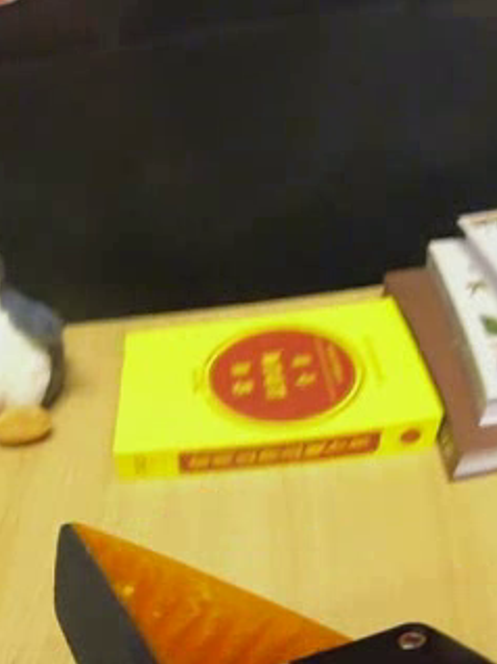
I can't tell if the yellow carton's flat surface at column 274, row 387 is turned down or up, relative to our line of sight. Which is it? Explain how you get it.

Normal (right, down, forward): x=-0.05, y=-0.77, z=-0.64
Result: Up

